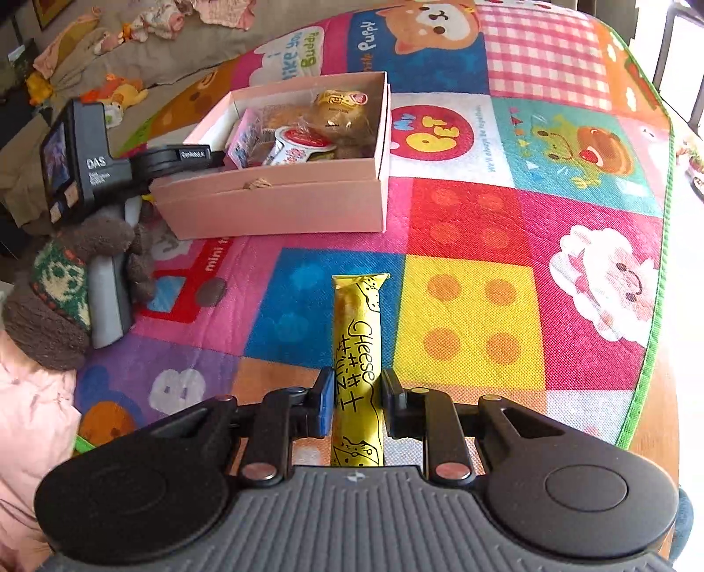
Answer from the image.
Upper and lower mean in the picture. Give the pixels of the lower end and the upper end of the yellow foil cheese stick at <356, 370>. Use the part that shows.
<355, 466> and <357, 273>

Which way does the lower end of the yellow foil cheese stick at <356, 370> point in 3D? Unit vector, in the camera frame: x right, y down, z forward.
x=-0.01, y=0.87, z=-0.48

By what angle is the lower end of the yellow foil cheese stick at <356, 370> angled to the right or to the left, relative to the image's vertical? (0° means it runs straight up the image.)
0°.

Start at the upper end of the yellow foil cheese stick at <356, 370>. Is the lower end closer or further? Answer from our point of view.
Closer.

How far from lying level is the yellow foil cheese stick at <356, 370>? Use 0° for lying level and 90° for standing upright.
5°.

